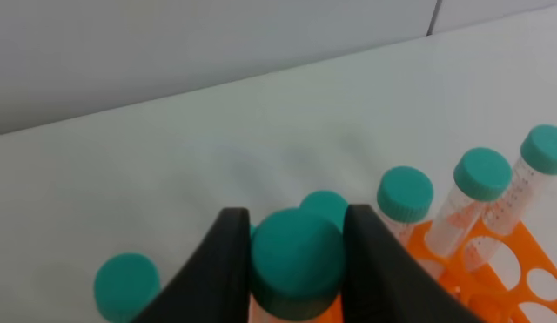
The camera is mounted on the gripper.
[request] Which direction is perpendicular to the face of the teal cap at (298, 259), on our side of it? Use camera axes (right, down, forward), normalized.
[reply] [0.10, -0.63, -0.77]
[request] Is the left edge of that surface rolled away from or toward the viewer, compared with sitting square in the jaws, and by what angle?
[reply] 7 deg toward
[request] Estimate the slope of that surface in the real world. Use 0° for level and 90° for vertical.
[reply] 2 deg
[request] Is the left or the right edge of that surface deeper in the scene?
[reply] right
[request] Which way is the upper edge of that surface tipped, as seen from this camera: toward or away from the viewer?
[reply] away
